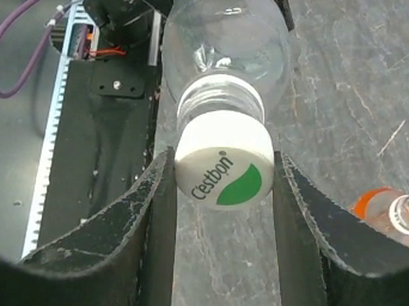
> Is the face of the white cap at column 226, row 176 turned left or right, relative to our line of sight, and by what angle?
Left by 2°.
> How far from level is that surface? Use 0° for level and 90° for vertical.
59°.
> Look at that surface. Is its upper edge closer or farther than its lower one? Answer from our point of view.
Closer.
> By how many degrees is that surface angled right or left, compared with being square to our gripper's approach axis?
Left by 1°.
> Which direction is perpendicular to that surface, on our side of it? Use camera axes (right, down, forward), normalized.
(-0.06, 0.66, -0.75)
